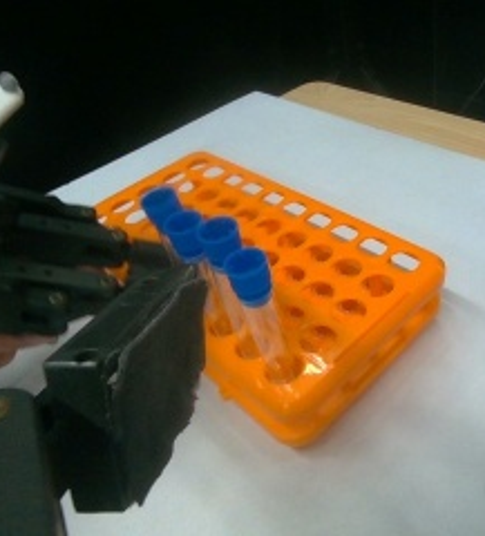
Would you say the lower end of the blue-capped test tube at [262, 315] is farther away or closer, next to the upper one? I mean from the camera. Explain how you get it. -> Ends: lower [284, 382]; upper [239, 249]
Axis, upper to lower (right, down, forward): x=0.22, y=0.65, z=0.73
Result: Farther away.
